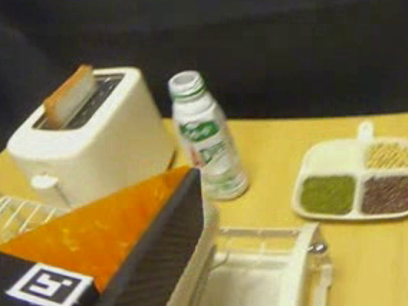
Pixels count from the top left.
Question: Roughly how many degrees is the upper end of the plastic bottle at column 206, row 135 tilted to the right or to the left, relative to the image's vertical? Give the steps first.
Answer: Ends: upper column 182, row 71; lower column 233, row 198
Result: left by 22 degrees

